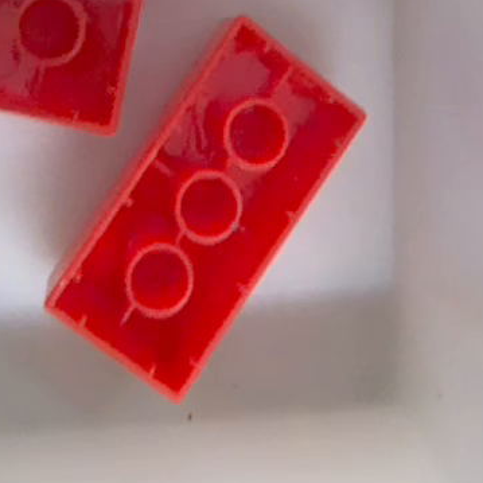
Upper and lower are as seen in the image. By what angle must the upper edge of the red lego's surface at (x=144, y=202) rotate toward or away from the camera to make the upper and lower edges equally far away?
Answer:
turn it away from the camera by 7 degrees
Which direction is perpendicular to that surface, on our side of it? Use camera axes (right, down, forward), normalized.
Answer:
[0.05, 0.16, -0.99]
